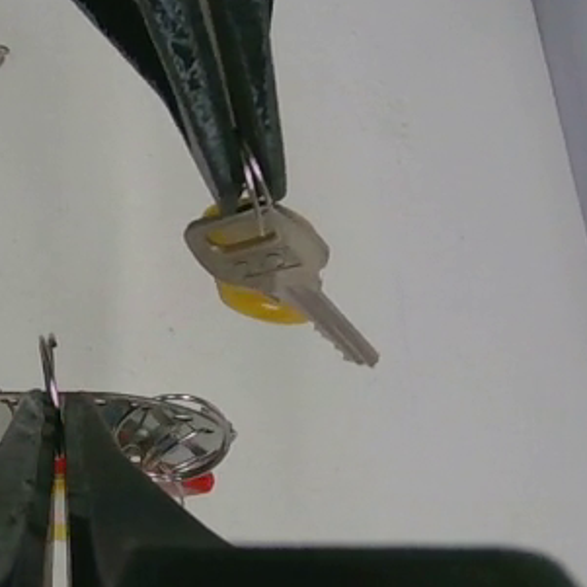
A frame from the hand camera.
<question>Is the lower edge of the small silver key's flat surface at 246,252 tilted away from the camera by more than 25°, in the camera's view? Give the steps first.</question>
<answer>Normal (right, down, forward): (-0.26, 0.74, -0.62)
Result: yes</answer>
